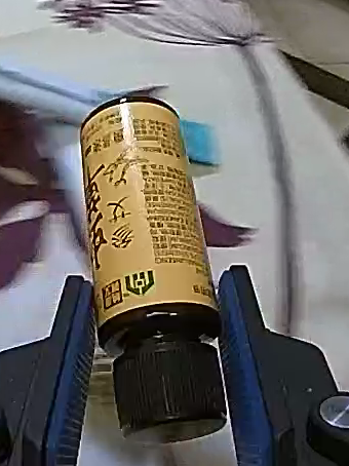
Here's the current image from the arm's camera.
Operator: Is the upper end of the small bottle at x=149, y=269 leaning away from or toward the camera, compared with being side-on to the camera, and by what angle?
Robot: Away by 25°
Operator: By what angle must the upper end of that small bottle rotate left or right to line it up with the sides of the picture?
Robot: Turn it right by 9°
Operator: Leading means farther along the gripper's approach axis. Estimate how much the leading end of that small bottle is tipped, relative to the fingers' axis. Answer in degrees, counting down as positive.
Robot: -40
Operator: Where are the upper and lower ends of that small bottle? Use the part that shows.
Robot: x=123, y=97 and x=176, y=441
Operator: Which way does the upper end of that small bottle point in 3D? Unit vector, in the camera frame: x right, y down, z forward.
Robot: x=-0.16, y=-0.89, z=0.43
